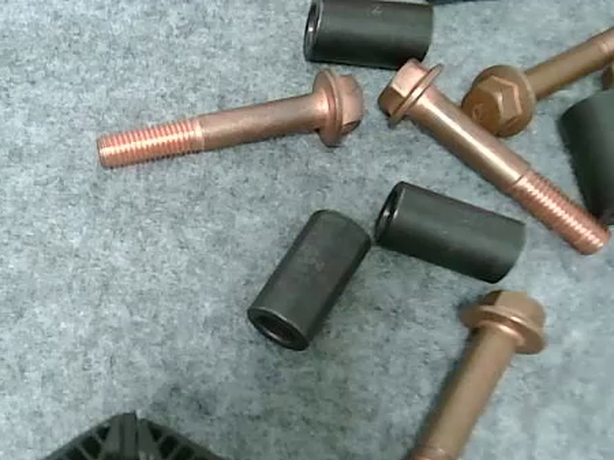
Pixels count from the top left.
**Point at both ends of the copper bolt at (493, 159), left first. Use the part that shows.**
(392, 79) and (600, 247)

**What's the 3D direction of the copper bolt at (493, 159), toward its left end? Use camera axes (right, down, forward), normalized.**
x=-0.76, y=-0.65, z=0.03

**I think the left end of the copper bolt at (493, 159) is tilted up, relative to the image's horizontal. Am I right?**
yes

